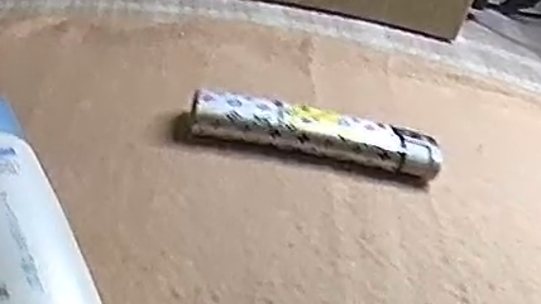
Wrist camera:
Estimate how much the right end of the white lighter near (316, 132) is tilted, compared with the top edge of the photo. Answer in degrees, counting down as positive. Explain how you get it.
Ends: right (441, 163); left (189, 109)
Result: 12
